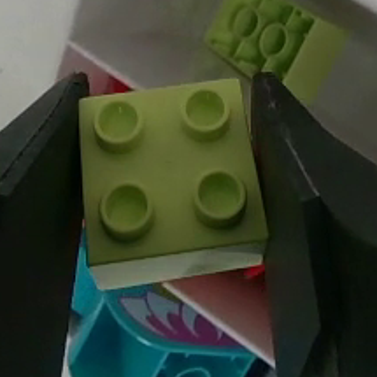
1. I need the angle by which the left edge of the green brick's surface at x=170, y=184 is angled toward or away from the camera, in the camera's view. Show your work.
Normal (right, down, forward): x=-0.03, y=-0.31, z=-0.95
Result: away from the camera by 3°
